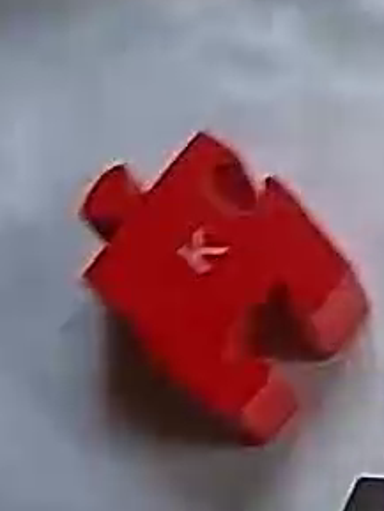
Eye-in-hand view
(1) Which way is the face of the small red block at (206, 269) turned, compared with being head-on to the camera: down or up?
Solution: up
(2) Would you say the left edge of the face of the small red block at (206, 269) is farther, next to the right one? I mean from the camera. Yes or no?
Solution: yes
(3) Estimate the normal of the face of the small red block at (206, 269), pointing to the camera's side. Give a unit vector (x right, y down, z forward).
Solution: [-0.31, -0.43, -0.85]
